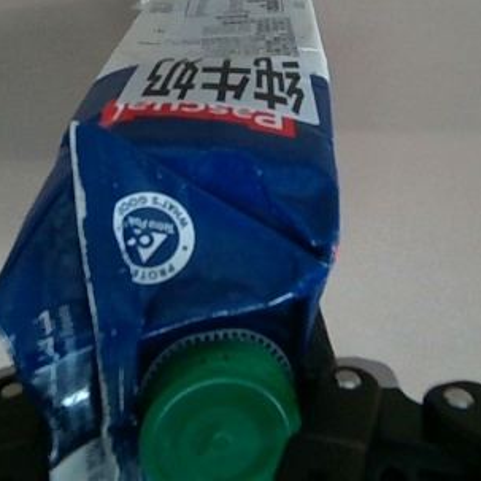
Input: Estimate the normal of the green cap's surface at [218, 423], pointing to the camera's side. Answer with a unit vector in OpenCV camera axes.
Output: [0.11, 0.50, -0.86]
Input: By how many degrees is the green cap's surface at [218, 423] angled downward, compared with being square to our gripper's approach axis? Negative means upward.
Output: 11
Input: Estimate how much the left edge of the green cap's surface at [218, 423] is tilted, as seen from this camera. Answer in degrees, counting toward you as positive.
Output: 7
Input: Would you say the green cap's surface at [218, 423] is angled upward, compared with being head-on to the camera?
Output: Nope.
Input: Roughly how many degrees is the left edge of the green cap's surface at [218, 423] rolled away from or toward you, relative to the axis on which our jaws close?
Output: Toward by 6 degrees.
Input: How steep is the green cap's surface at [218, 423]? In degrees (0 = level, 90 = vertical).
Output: 16 degrees.
